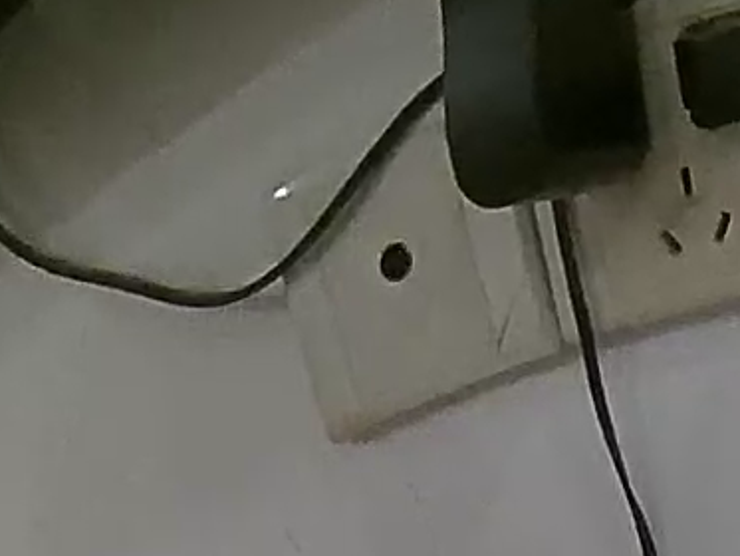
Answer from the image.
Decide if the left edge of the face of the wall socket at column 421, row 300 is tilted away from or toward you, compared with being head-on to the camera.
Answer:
Away
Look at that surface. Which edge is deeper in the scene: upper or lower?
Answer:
Lower
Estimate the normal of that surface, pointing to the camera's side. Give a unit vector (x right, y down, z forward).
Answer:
[-0.49, 0.13, -0.86]
